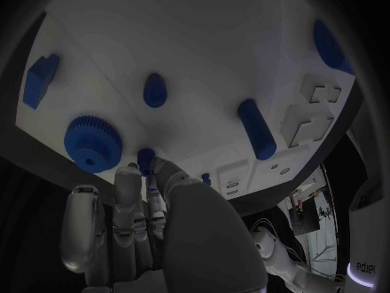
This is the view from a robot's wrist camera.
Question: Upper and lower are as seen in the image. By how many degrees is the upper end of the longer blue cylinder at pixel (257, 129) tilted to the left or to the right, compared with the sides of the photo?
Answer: 25 degrees to the left

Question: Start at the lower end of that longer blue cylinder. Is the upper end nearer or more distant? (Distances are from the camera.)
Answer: More distant

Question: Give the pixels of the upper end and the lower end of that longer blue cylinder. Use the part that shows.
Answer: (243, 101) and (269, 158)

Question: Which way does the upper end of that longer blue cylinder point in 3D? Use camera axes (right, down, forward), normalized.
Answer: (-0.21, -0.79, 0.58)

